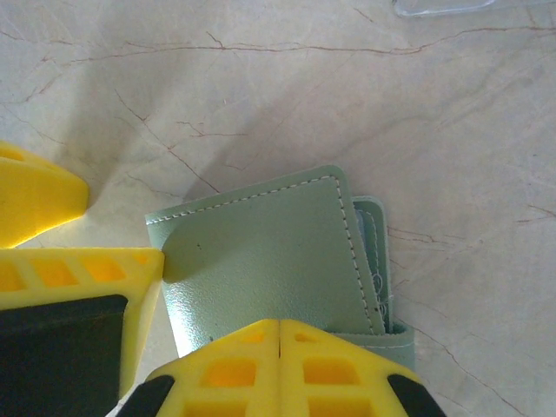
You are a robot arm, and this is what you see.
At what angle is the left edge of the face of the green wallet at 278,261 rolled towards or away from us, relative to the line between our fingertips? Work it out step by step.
Normal (right, down, forward): (-0.24, 0.11, -0.96)
Line between the fingertips: (1.00, -0.01, 0.00)
Result: 14 degrees away

